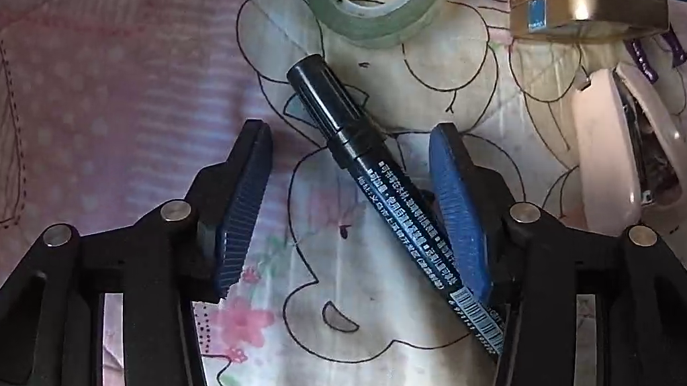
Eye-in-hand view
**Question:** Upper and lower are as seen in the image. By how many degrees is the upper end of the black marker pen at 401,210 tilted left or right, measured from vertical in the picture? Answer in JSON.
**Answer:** {"direction": "left", "degrees": 34}

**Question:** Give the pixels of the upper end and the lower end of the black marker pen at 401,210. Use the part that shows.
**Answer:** 303,58 and 503,353

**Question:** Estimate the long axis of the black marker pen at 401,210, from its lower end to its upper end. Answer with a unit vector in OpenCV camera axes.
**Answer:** [-0.53, -0.85, 0.03]

